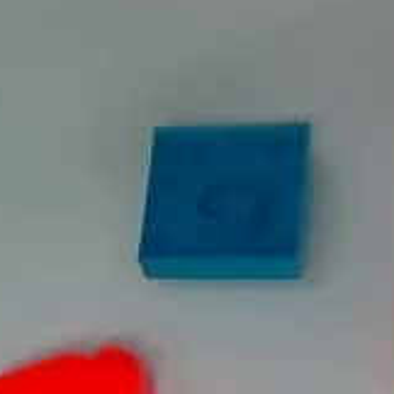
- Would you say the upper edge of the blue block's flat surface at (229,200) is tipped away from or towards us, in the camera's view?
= Away
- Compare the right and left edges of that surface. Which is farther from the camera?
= Left
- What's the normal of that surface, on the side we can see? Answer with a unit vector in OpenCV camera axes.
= (-0.16, -0.50, -0.85)
